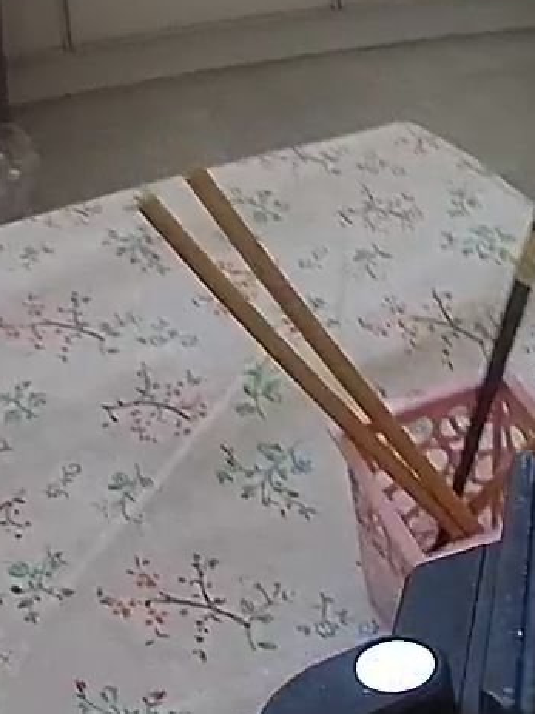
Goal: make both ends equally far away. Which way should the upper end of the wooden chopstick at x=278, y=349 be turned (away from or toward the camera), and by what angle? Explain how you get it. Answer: Ends: upper x=140, y=194; lower x=424, y=497
Axis, lower to upper (right, down, forward): (-0.69, -0.72, -0.08)
Result: turn it away from the camera by 5 deg
